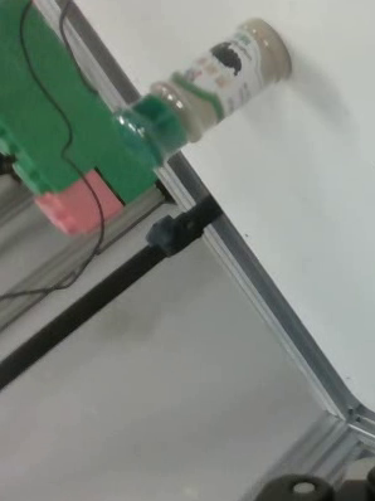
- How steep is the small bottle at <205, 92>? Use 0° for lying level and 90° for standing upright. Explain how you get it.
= Ends: right <279, 35>; left <131, 149>
Axis, left to right (right, down, forward): (0.72, -0.65, 0.25)
Up: (-0.73, 0.63, -0.25)
Result: 89°
